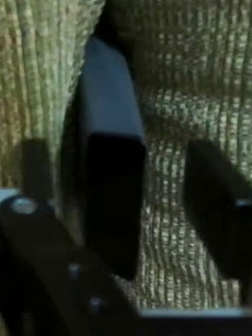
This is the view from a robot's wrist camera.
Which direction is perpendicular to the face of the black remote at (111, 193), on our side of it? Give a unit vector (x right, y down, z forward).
[0.02, 0.45, -0.89]
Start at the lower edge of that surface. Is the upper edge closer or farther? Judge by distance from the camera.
closer
